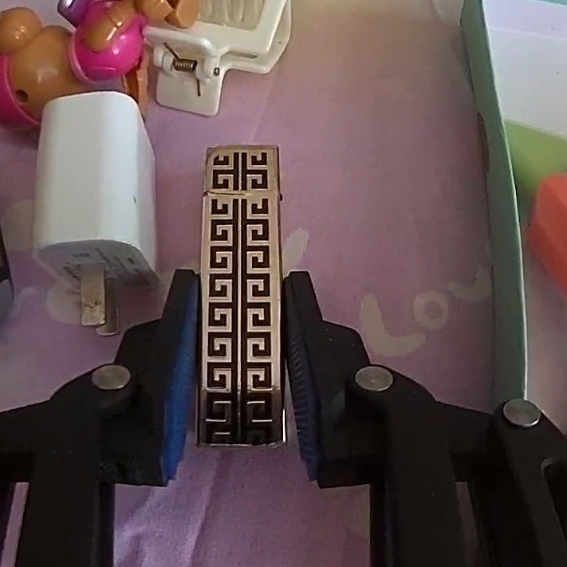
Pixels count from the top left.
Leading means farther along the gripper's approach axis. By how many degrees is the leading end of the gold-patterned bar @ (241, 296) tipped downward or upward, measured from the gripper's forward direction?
42 deg upward
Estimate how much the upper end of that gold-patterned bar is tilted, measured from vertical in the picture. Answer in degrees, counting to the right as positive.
1
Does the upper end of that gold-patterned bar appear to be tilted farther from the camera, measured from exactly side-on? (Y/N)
Y
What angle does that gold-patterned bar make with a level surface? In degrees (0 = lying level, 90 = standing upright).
1 deg
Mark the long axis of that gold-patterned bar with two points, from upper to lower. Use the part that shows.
(243, 145) and (238, 446)
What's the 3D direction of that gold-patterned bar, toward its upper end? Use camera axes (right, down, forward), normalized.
[-0.02, -0.95, 0.32]
